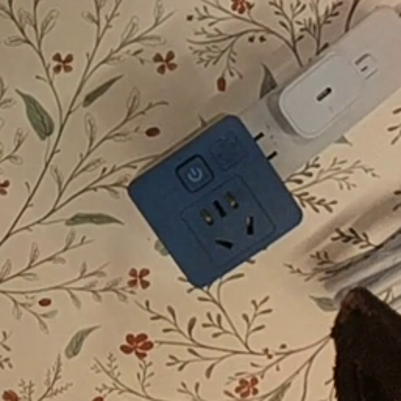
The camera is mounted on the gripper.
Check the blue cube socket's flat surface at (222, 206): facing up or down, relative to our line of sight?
down

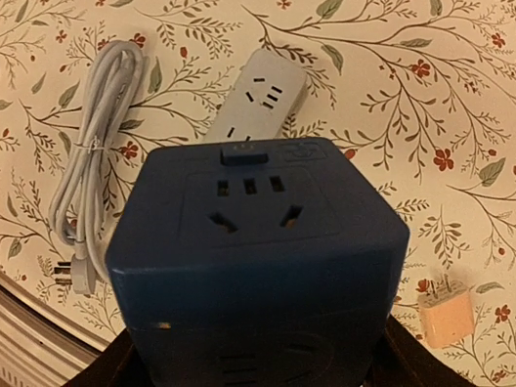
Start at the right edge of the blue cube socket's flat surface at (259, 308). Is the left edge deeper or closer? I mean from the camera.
closer

